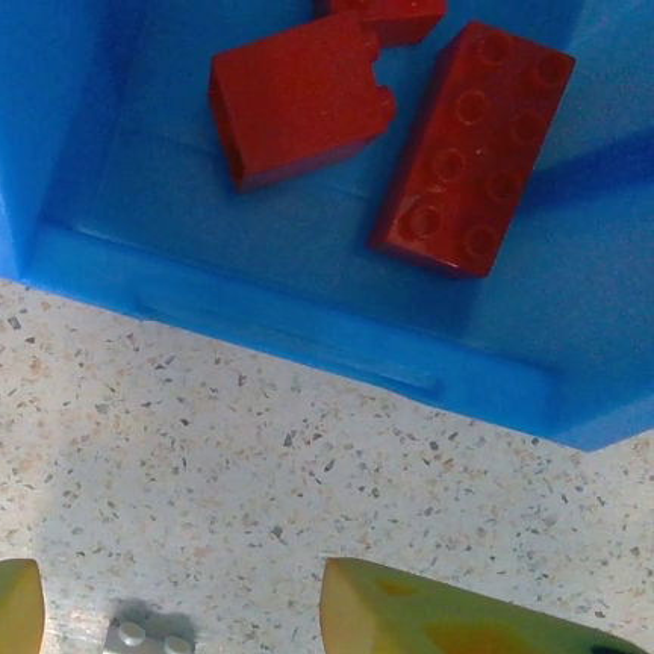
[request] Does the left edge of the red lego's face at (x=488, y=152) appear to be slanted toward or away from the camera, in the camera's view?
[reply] Toward the camera
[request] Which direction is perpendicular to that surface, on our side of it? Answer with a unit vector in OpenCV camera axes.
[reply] (0.18, 0.05, -0.98)
